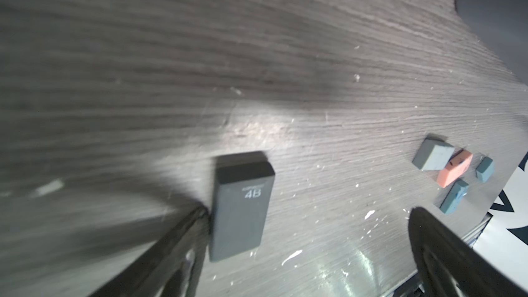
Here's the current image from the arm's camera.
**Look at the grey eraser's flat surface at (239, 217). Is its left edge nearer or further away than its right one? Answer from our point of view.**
Nearer

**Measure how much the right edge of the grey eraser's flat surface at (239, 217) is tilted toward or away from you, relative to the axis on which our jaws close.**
25° away from me

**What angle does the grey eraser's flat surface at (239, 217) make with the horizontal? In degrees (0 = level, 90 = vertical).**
5°

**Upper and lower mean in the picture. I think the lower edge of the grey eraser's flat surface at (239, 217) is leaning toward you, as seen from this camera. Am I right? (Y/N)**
N

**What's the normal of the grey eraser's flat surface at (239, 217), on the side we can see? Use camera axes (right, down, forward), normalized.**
x=0.27, y=0.54, z=-0.80

